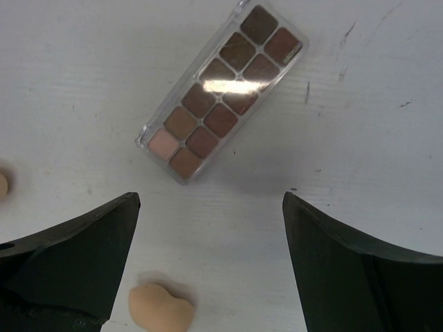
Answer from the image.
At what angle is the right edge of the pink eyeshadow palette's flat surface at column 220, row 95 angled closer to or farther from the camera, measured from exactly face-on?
10 degrees closer to the camera.
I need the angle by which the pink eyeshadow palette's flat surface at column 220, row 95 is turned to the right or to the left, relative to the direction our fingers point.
12 degrees to the left.
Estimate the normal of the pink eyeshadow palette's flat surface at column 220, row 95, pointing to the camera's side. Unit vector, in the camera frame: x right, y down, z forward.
x=-0.17, y=0.20, z=-0.96
